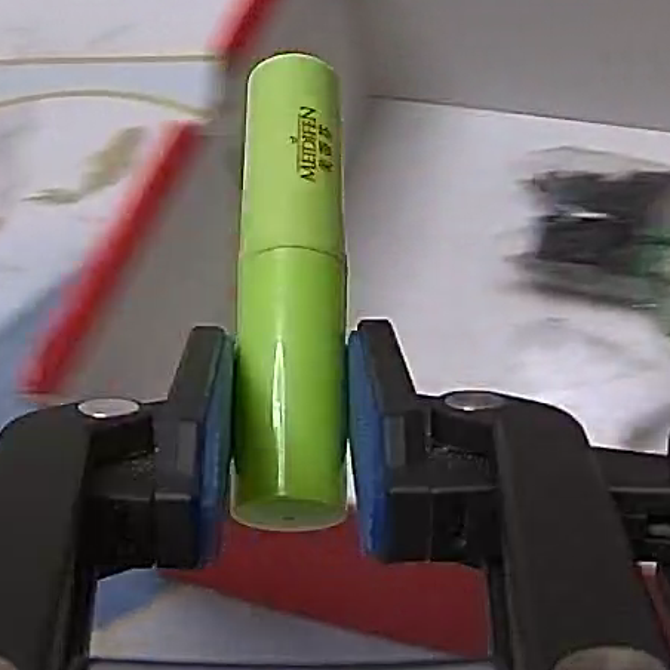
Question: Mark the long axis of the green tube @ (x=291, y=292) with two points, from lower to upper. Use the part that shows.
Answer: (x=286, y=530) and (x=297, y=52)

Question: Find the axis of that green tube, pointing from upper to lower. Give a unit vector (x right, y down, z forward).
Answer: [0.01, 0.80, -0.60]

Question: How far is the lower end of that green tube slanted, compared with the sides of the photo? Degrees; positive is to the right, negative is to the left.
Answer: -1

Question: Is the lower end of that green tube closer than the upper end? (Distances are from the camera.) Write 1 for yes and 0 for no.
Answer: 1

